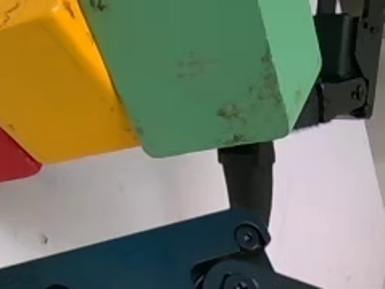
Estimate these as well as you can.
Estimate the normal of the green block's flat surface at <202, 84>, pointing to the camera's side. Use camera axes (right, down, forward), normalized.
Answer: x=-0.15, y=0.59, z=-0.79
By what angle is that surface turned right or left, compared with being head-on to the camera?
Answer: Left by 10 deg
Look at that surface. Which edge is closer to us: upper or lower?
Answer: The upper edge
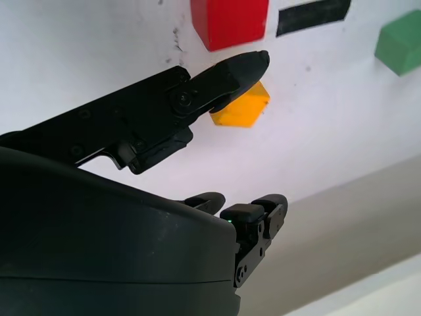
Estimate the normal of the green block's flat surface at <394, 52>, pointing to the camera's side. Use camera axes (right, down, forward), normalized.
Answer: x=-0.87, y=0.47, z=0.11
